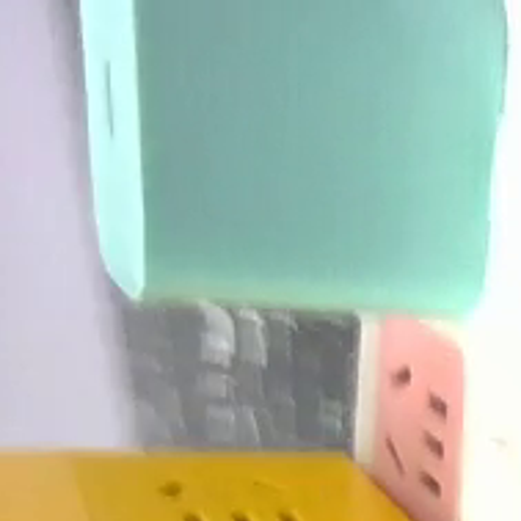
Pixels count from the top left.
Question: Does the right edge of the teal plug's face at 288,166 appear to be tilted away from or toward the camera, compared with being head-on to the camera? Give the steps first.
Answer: Normal (right, down, forward): x=0.24, y=0.16, z=-0.96
Result: away

